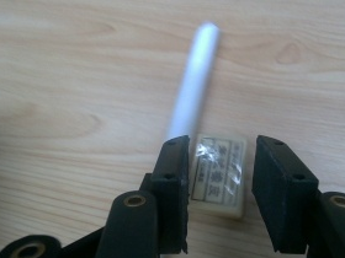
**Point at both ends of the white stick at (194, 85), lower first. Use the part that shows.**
(178, 142) and (211, 23)

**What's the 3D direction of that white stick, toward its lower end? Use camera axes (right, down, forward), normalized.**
(-0.26, 0.91, -0.32)

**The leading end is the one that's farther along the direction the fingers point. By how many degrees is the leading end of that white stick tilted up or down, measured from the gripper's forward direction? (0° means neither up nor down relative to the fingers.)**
Up by 56°.

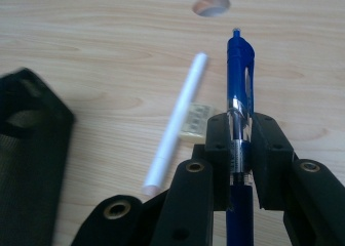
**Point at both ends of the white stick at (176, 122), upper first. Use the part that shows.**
(202, 52) and (148, 195)

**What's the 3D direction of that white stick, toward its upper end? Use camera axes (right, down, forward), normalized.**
(0.31, -0.82, 0.48)

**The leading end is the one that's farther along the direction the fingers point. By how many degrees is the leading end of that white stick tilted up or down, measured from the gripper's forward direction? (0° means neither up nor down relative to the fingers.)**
Up by 39°.

